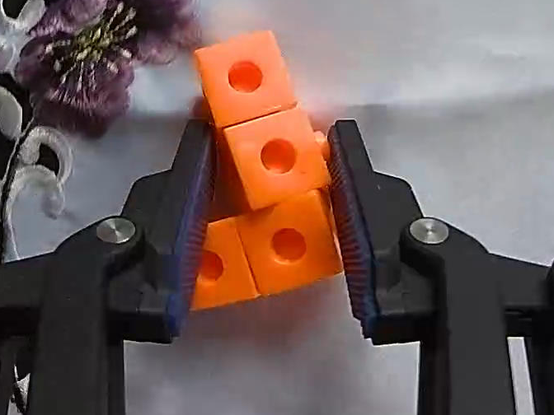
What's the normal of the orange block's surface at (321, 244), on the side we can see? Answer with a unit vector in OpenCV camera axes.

x=0.04, y=0.01, z=-1.00

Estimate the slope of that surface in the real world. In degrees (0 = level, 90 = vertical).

8 deg

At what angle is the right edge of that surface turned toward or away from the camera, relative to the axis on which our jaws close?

away from the camera by 1 deg

